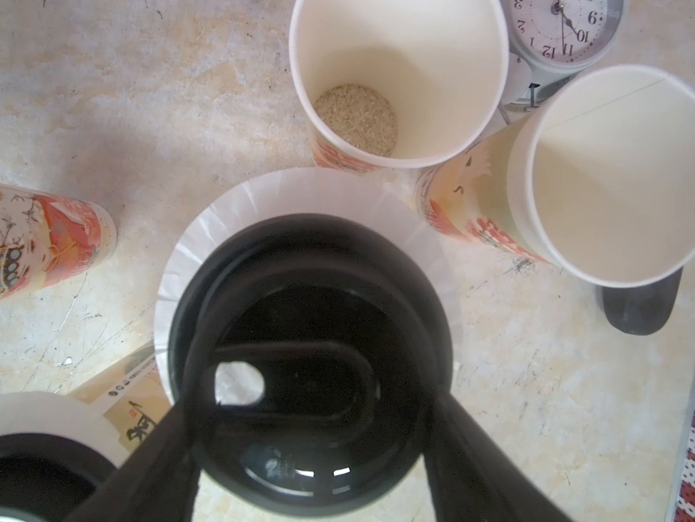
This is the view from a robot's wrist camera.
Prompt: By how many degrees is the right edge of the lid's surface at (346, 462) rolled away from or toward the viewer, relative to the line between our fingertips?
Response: 2° away.

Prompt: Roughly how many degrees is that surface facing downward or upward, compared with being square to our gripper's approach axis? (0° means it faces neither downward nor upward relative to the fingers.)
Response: 25° up.

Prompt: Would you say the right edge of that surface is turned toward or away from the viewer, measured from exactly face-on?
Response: Away.

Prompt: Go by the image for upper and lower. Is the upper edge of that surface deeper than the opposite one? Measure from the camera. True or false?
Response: False.

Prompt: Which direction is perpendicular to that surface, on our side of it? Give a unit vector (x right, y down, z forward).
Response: [0.15, 0.11, -0.98]

